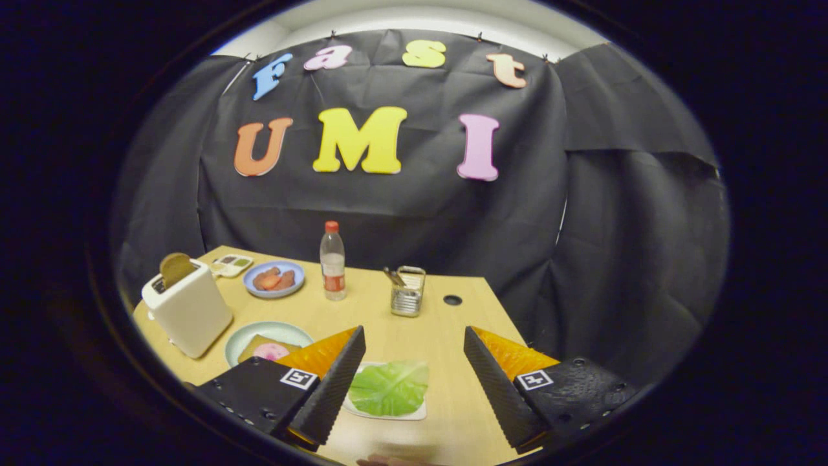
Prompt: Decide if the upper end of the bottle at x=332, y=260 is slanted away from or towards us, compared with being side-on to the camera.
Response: Towards

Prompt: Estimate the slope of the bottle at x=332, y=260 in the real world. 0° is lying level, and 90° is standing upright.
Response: 85 degrees

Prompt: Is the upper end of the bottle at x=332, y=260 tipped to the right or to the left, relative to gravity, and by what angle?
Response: 1 degree right

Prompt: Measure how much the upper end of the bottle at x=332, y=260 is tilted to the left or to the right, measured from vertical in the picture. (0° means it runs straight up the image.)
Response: 4 degrees left

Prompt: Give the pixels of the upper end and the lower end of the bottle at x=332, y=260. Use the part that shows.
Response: x=331, y=220 and x=337, y=300

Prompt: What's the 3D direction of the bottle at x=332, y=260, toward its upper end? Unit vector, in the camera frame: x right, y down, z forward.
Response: (0.06, -0.98, -0.20)

